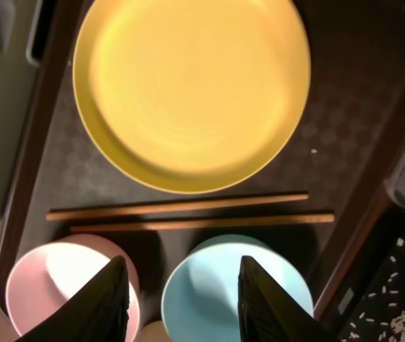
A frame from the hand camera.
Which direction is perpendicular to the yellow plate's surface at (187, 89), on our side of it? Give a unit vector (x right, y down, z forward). [-0.03, 0.22, -0.98]
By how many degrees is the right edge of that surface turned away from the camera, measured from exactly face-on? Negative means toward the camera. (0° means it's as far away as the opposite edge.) -5
